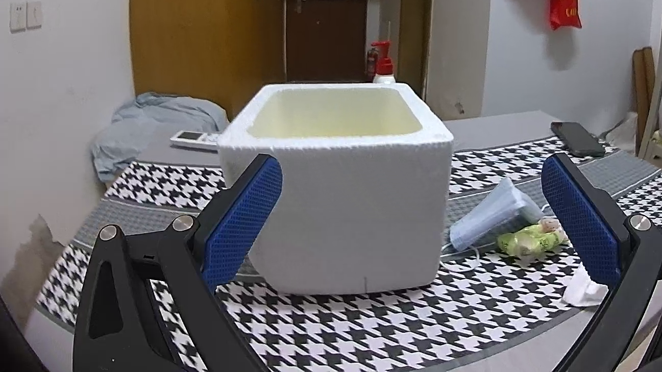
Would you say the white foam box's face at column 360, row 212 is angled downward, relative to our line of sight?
Yes
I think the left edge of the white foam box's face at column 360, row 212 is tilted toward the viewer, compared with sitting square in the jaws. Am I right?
Yes
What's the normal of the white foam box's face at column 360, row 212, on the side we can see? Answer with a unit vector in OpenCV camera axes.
[0.00, 0.53, -0.85]
